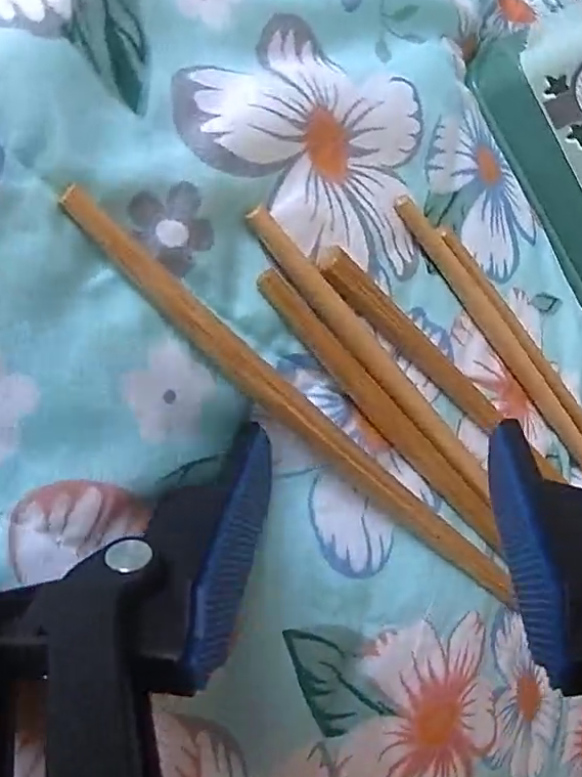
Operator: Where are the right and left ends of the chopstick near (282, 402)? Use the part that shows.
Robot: (517, 595) and (65, 190)
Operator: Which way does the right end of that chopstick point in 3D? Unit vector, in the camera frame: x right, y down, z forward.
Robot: x=0.63, y=0.58, z=0.52
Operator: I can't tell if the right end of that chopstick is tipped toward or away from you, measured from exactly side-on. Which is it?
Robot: Away from me.
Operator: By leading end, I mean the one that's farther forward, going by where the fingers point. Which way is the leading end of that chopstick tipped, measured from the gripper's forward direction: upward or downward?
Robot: Downward.
